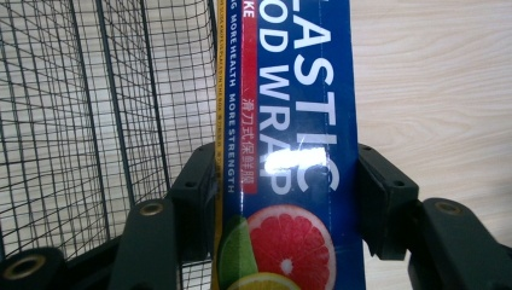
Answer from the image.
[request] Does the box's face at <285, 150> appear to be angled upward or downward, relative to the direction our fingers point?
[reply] up
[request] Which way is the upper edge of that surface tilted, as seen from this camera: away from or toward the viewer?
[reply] away
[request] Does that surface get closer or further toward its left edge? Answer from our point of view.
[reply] closer
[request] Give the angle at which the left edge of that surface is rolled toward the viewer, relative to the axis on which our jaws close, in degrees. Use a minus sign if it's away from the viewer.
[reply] 13
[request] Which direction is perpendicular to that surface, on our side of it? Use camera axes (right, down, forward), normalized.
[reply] [0.22, -0.16, -0.96]
